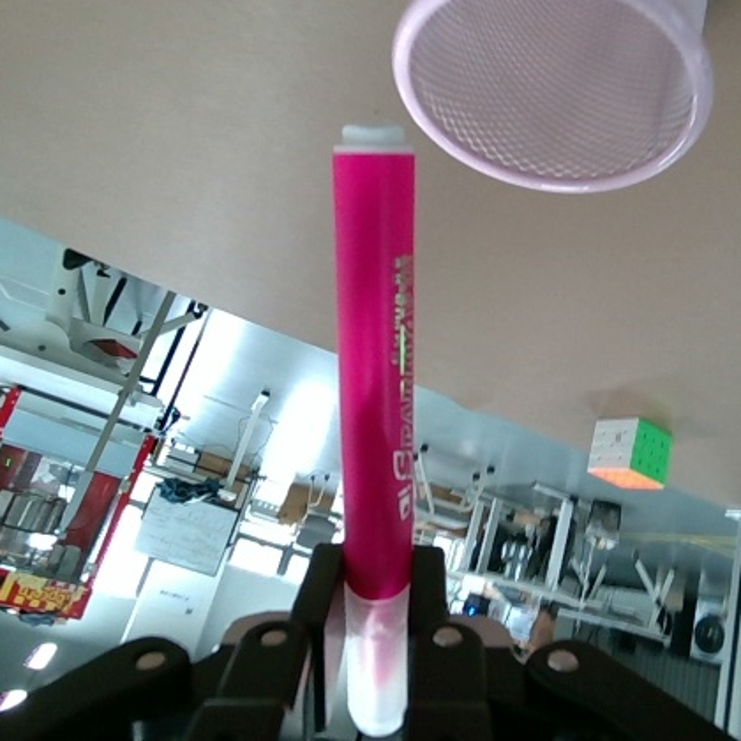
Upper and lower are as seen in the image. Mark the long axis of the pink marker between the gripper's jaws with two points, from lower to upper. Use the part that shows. <384, 734> and <372, 127>
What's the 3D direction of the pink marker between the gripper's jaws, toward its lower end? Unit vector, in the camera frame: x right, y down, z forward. x=0.02, y=0.96, z=0.30
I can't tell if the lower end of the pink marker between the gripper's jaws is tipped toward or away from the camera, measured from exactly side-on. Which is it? Away.
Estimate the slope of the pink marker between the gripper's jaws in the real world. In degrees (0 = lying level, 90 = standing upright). 52 deg.
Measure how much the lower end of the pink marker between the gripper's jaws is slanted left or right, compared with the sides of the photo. Right by 1 deg.
